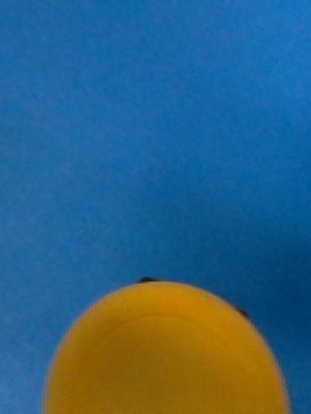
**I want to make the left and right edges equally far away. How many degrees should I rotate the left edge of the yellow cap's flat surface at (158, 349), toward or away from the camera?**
Turn it toward the camera by 3°

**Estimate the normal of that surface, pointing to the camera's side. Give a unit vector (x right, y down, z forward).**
[-0.05, -0.12, -0.99]

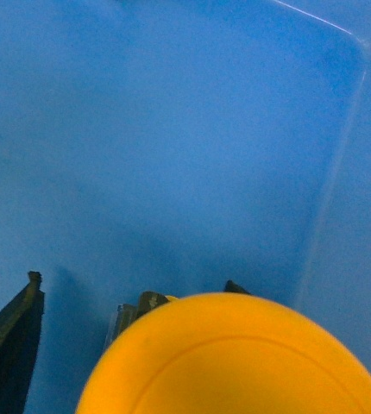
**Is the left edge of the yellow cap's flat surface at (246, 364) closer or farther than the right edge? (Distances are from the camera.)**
Closer

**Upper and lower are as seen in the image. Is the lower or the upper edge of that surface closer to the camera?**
Lower

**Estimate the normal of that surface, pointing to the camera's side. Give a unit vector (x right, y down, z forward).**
[0.22, -0.61, -0.76]

